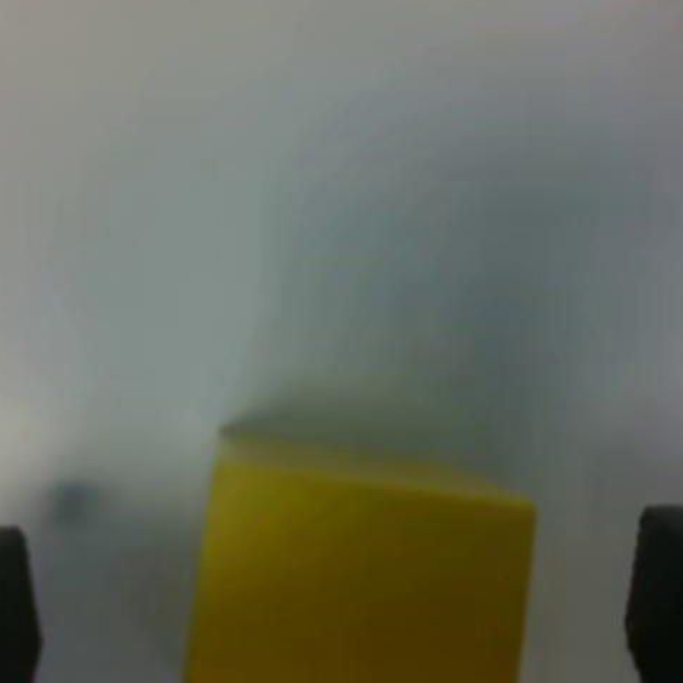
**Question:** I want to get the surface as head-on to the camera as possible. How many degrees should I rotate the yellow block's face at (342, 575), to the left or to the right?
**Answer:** turn it to the left by 9°

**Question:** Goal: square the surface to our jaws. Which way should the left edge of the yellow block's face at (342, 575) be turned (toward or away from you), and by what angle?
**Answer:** turn it away from me by 4°

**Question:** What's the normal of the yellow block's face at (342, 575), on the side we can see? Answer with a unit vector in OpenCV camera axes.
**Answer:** x=0.15, y=-0.09, z=-0.98

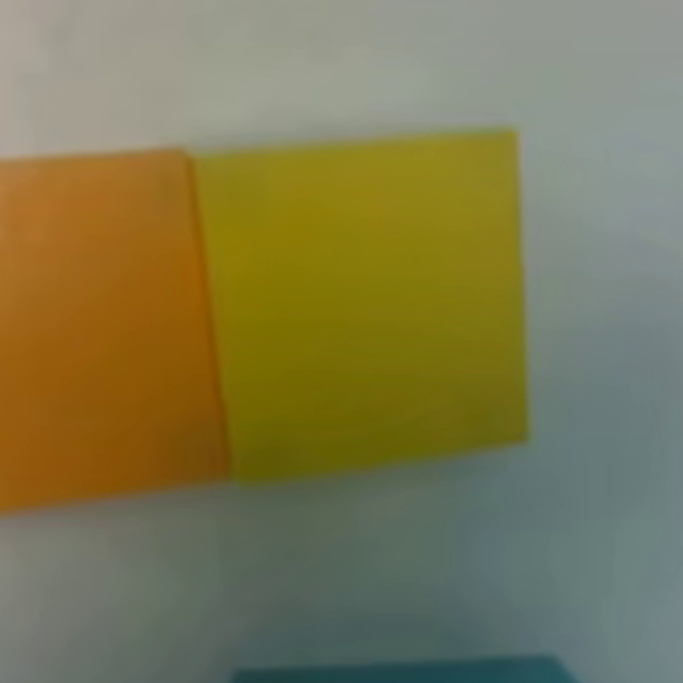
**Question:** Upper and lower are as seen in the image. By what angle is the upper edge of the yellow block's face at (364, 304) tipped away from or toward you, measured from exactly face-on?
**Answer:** toward me by 3°

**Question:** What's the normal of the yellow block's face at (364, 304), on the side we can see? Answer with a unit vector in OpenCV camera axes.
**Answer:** x=0.22, y=0.08, z=-0.97

